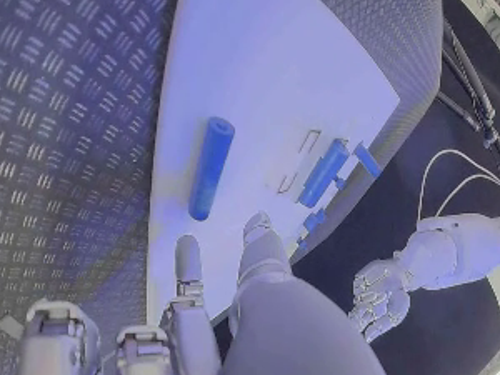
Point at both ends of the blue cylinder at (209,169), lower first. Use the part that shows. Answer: (197,219) and (222,119)
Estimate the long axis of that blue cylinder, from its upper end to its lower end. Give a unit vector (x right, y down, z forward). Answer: [-0.37, 0.77, 0.52]
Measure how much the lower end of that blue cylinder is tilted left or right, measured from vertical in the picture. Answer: 14° left
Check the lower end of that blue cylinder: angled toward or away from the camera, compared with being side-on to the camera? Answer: away from the camera
